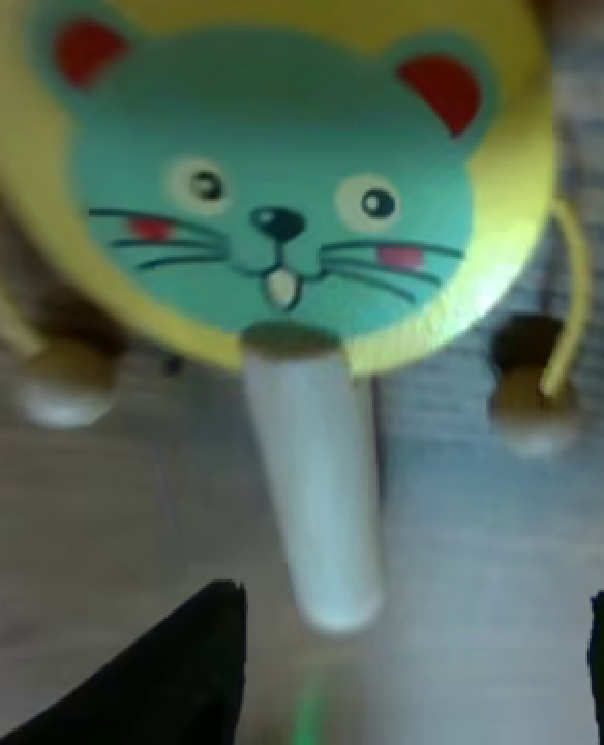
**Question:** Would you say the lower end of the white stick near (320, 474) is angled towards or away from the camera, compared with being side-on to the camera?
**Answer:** away

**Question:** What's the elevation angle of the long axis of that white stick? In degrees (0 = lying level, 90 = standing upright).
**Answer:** 6°

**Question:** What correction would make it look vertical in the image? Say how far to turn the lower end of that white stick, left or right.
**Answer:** turn it 10° left

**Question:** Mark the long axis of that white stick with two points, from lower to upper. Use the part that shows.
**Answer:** (348, 633) and (294, 323)

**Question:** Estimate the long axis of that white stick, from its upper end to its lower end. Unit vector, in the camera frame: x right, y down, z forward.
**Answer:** (0.13, 0.75, 0.65)

